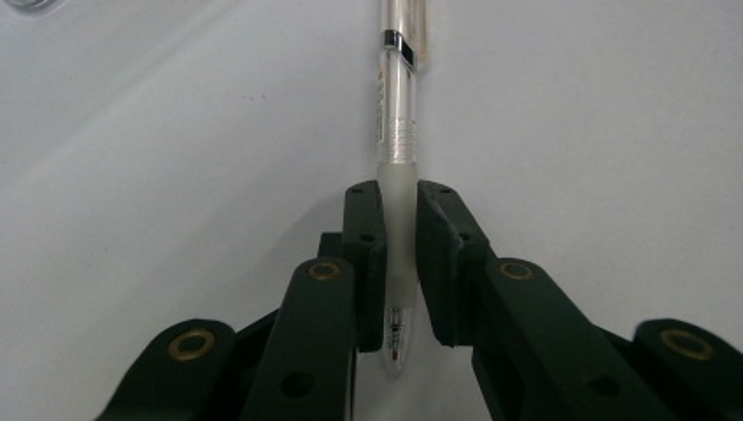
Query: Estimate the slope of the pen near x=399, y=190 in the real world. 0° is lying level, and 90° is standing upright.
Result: 6 degrees
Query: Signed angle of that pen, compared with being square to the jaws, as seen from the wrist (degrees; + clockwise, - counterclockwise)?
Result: -1
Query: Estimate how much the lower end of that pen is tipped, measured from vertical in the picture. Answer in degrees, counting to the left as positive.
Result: -1
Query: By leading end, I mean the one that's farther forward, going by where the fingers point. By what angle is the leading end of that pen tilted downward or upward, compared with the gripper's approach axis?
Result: up by 68 degrees
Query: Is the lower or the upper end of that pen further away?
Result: upper
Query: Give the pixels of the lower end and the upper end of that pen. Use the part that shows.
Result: x=402, y=373 and x=395, y=0
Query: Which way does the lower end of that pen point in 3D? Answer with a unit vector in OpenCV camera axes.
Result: (0.01, 1.00, -0.09)
